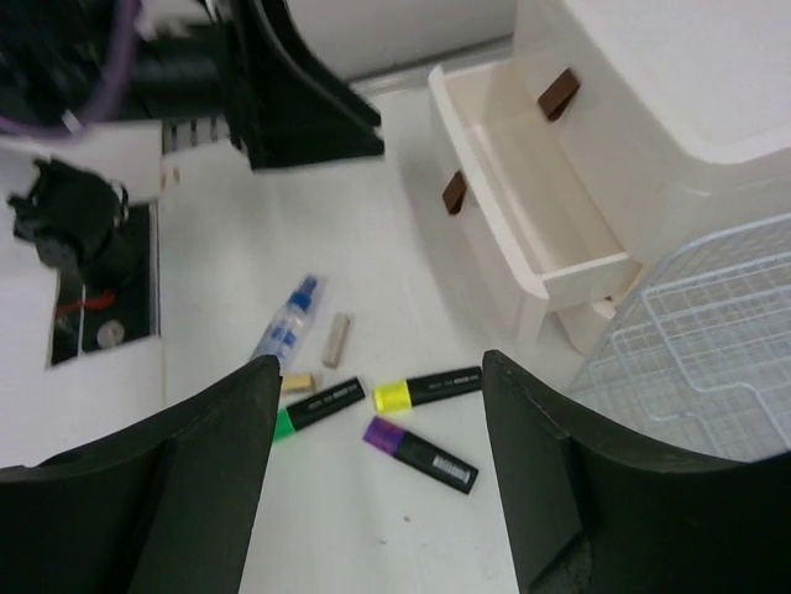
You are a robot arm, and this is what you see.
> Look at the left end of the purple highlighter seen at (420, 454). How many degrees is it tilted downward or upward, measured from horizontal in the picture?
Up by 28°.
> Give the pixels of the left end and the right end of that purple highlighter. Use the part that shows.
(369, 426) and (473, 483)
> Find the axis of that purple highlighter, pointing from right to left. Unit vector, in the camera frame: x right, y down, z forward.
x=-0.88, y=-0.40, z=0.27
